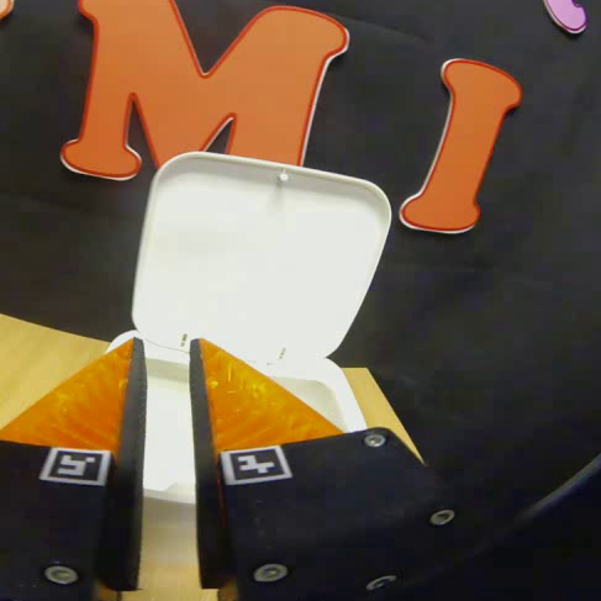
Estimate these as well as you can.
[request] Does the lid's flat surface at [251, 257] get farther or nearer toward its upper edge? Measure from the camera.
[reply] nearer
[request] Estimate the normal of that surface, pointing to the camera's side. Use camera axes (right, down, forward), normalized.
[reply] (0.16, 0.56, -0.81)
